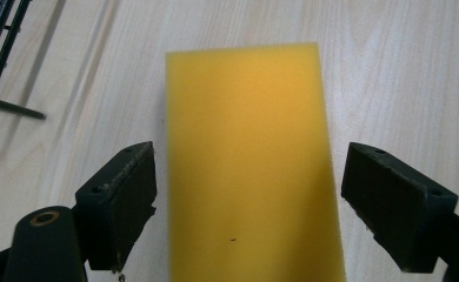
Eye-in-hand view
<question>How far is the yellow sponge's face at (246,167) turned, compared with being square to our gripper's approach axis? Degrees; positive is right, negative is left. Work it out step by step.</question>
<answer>Normal (right, down, forward): x=-0.02, y=-0.17, z=-0.99
Fingers: x=-0.01, y=-0.30, z=0.95
Result: -2</answer>
